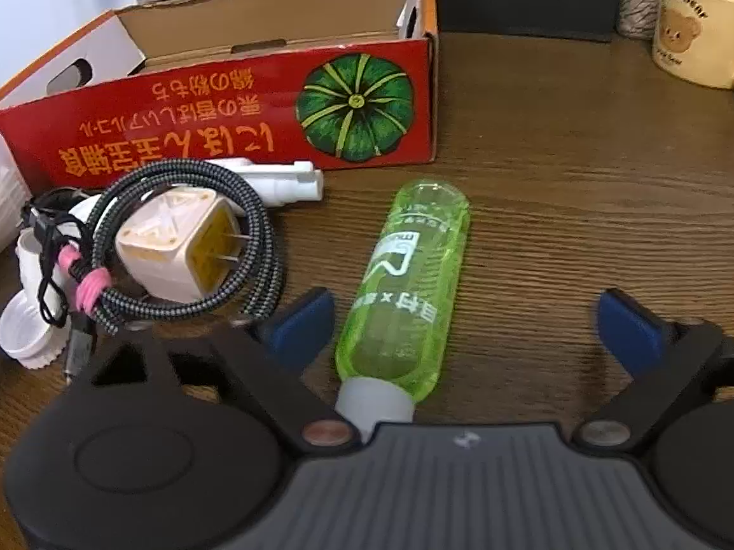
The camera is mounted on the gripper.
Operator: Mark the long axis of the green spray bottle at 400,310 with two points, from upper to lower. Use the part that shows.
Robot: 437,180 and 365,439
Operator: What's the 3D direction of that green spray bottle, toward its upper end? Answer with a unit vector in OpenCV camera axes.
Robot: [0.28, -0.79, 0.55]
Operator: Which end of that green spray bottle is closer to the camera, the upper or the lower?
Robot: Lower
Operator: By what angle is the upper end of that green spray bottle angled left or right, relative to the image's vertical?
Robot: Right by 16 degrees
